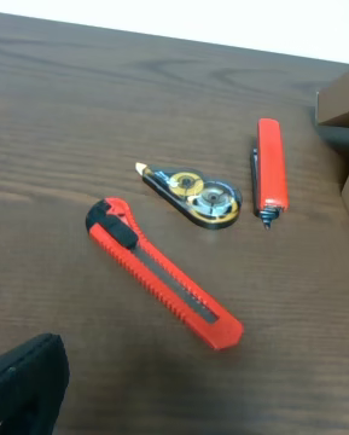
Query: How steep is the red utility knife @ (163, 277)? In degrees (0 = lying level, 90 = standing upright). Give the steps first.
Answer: Ends: left (89, 209); right (236, 344)
Axis, right to left (right, down, forward): [-0.68, -0.57, 0.47]
Up: [0.05, -0.70, -0.72]
Result: 1°
